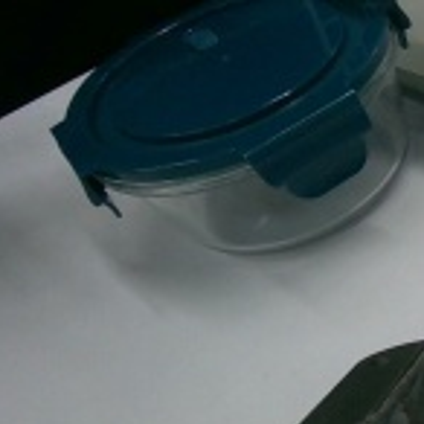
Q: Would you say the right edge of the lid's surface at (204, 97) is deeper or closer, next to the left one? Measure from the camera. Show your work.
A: Normal (right, down, forward): (-0.53, -0.66, -0.53)
Result: closer
